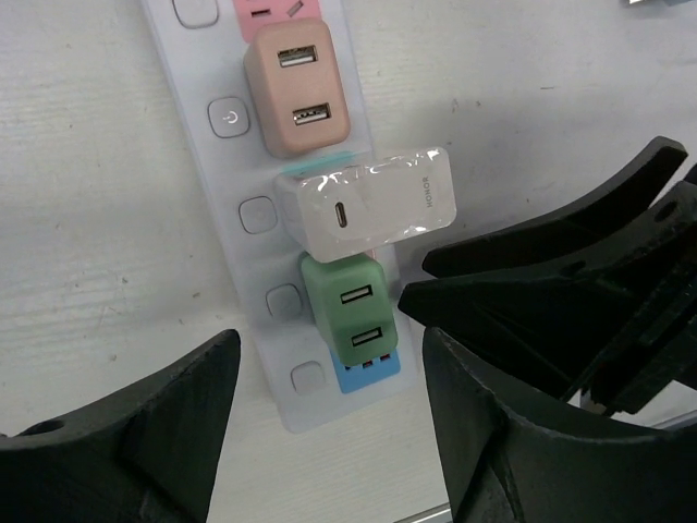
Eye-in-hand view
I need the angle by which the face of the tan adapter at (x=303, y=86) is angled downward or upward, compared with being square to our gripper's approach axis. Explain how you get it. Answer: Normal (right, down, forward): (0.24, 0.30, -0.92)
Fingers: (0.00, -0.74, 0.67)
Result: 30° up
